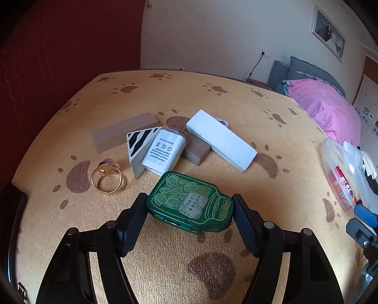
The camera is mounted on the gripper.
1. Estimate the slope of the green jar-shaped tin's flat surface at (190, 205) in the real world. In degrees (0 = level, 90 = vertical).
5 degrees.
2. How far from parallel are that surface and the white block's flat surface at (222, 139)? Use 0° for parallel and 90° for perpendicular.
31 degrees.
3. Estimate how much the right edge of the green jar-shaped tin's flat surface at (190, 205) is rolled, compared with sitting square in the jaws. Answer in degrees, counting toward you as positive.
-3
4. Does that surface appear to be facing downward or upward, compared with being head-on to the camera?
Up.
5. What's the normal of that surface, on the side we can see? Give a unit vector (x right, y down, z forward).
[0.06, -0.72, -0.69]
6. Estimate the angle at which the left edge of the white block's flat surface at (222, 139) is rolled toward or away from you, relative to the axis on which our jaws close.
Away by 3 degrees.
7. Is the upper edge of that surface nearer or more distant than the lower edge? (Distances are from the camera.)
More distant.
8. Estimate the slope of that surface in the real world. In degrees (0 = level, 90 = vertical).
30 degrees.
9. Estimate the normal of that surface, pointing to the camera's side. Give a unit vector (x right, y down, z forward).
[-0.04, -0.27, -0.96]
